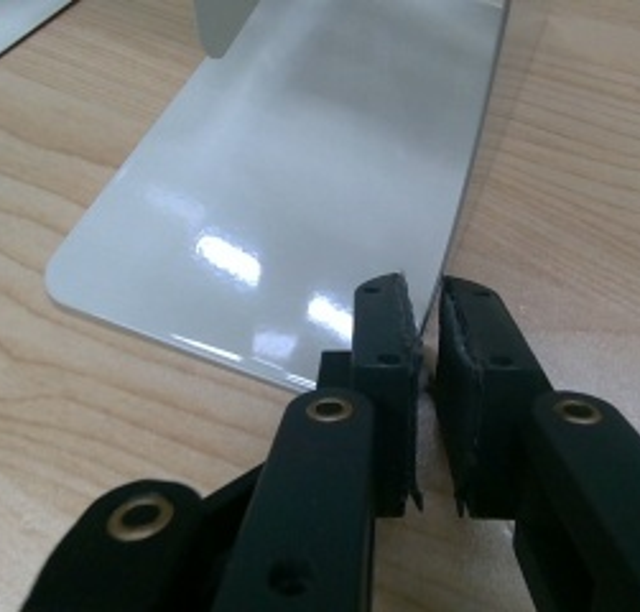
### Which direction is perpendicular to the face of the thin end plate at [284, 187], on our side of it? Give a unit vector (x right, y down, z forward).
x=-0.11, y=-0.48, z=-0.87

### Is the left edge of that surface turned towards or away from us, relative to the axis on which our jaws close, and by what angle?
2° away

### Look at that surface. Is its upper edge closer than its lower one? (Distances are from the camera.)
no

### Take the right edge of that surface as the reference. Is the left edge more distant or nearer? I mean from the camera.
more distant

